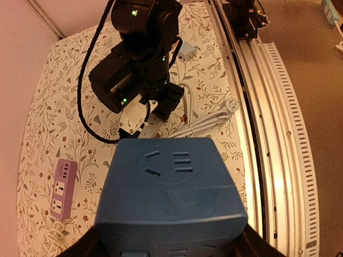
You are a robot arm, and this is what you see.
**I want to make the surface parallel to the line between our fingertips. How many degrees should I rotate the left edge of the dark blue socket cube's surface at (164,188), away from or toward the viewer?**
Turn it away from the viewer by 1 degree.

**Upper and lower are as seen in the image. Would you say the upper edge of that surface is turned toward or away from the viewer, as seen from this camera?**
Away from the viewer.

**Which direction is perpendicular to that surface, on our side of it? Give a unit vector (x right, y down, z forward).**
x=0.01, y=-0.88, z=-0.48

